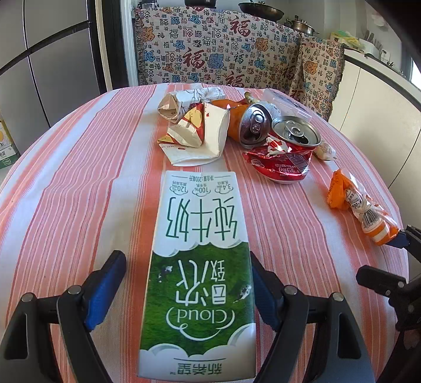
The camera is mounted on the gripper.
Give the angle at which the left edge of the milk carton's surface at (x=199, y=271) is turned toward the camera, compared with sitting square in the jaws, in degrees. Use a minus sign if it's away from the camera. -3
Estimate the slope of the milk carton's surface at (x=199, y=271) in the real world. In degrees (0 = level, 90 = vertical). 3 degrees
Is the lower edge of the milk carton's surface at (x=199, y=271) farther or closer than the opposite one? closer
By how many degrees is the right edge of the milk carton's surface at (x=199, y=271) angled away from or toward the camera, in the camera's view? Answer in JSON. {"direction": "away", "degrees": 2}
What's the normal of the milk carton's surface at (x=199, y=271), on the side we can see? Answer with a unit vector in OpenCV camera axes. [0.07, -0.70, -0.71]
